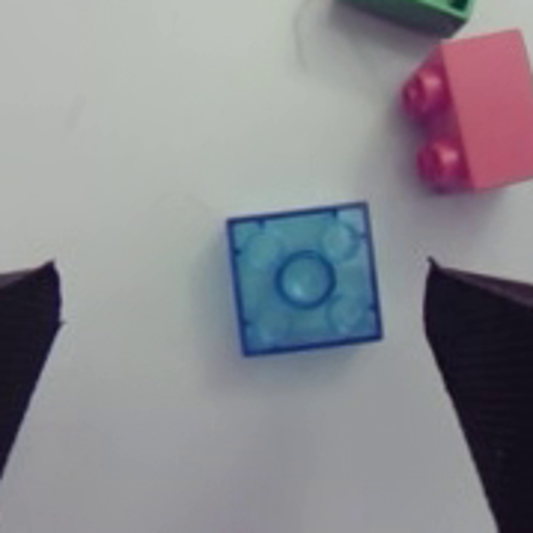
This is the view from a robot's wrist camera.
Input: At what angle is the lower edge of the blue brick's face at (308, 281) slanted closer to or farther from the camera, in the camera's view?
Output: farther from the camera by 6°
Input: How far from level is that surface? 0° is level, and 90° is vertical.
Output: 1°
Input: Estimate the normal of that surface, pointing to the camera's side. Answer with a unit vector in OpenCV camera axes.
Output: x=-0.04, y=0.09, z=-1.00
